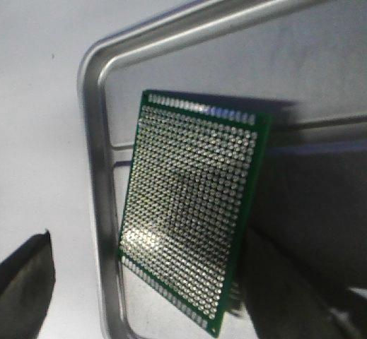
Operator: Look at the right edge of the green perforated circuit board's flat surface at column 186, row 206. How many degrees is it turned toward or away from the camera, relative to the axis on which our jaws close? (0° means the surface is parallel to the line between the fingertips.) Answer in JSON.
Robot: {"direction": "toward", "degrees": 46}
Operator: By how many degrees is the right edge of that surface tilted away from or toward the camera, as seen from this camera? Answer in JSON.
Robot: {"direction": "toward", "degrees": 39}
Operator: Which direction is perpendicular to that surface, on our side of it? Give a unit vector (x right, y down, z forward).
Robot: (-0.64, 0.03, -0.77)
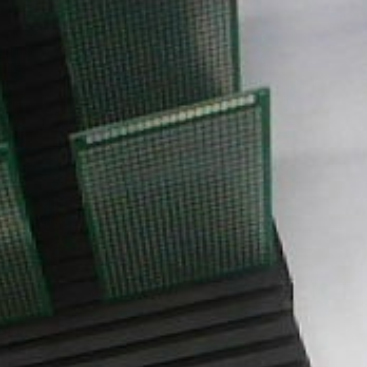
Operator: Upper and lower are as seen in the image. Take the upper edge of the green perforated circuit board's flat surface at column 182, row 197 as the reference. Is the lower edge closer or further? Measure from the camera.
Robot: further
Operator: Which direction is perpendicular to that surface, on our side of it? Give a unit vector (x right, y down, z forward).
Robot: (0.25, 0.65, -0.72)
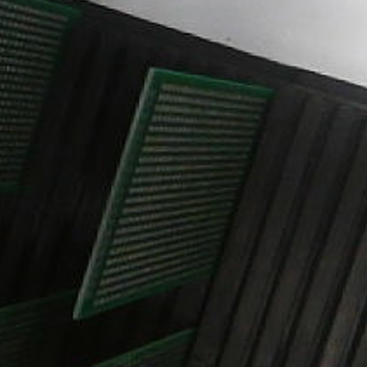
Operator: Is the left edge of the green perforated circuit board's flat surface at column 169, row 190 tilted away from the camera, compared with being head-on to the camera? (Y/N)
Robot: N
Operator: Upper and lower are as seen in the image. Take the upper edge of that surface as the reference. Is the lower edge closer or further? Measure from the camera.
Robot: further
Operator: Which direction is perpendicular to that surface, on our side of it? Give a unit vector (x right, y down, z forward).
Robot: (0.86, 0.33, -0.39)
